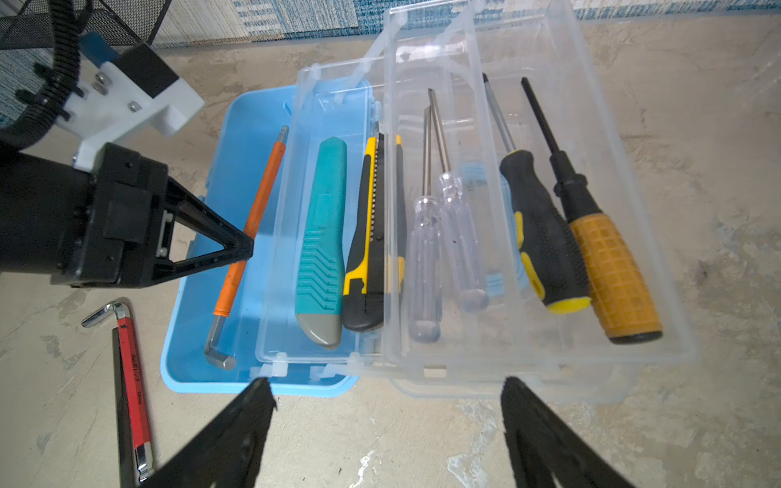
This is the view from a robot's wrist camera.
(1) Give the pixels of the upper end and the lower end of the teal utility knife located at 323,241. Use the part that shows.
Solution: 333,136 and 313,348
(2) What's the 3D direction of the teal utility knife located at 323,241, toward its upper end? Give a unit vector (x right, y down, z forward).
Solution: [-0.01, -0.91, 0.41]
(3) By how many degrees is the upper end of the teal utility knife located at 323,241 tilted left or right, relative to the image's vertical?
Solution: Right by 5 degrees.
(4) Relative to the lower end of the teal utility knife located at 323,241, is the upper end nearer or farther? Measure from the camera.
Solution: Farther.
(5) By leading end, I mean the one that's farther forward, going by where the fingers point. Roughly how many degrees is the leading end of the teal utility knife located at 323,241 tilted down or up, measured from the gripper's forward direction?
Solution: Up by 38 degrees.
